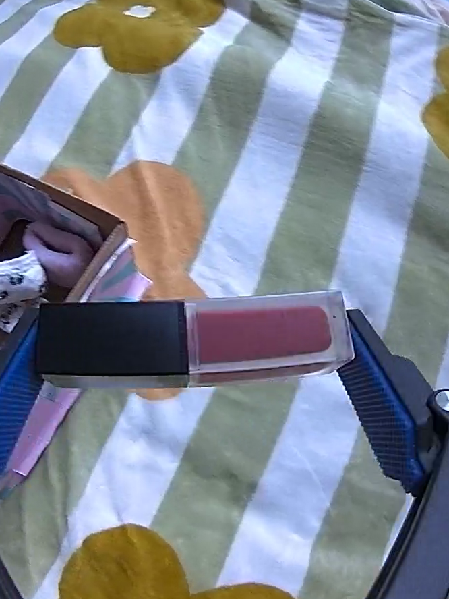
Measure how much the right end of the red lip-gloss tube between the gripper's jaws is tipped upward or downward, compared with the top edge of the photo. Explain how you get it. Ends: right (351,330); left (35,346)
Result: upward by 3 degrees
